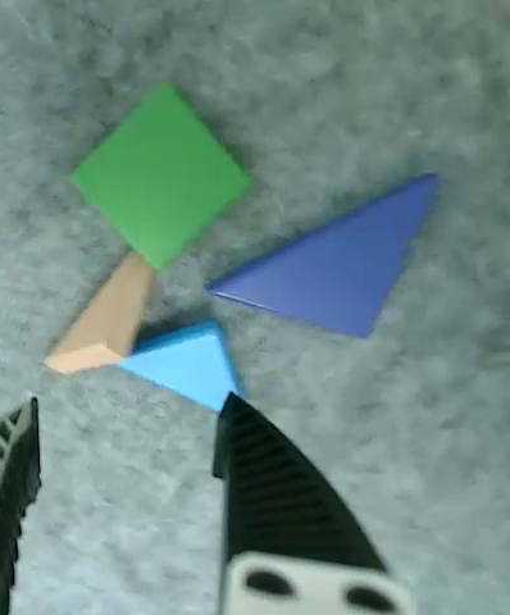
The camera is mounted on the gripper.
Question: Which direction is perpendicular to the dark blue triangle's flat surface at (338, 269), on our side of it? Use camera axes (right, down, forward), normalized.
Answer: (0.19, 0.37, -0.91)

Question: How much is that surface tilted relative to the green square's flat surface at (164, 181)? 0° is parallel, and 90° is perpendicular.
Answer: 1 deg

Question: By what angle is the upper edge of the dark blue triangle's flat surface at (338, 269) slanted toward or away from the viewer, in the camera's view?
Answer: toward the viewer by 19 deg

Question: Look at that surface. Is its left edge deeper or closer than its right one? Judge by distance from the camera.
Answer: closer

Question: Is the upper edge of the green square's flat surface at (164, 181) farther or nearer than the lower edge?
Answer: nearer

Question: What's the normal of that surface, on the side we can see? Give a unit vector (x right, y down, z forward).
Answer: (0.19, 0.39, -0.90)

